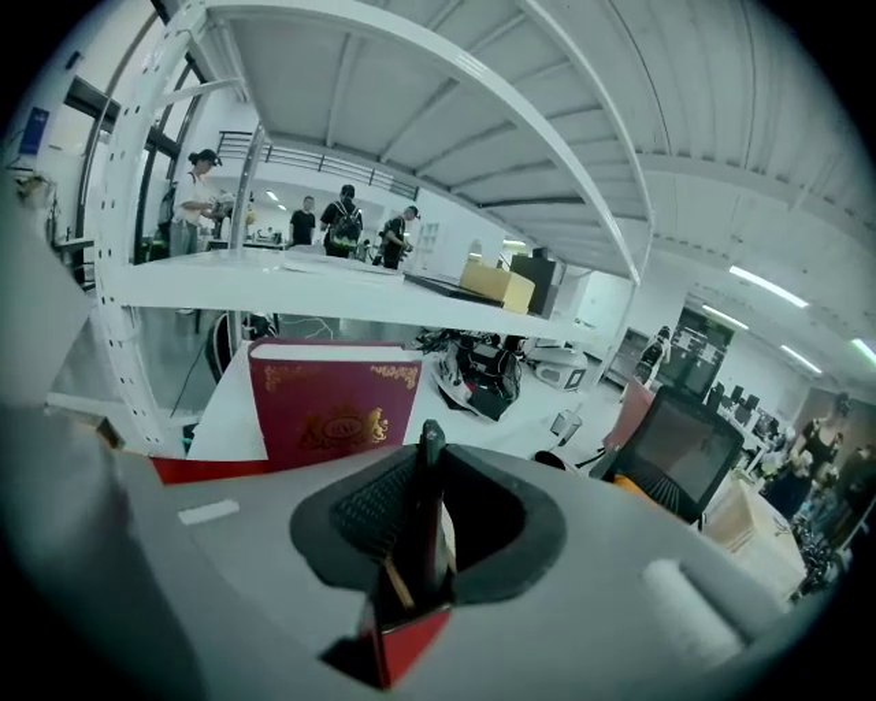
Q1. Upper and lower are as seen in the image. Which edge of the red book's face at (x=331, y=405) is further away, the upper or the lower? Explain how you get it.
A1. Normal (right, down, forward): x=0.49, y=0.41, z=-0.77
Result: lower

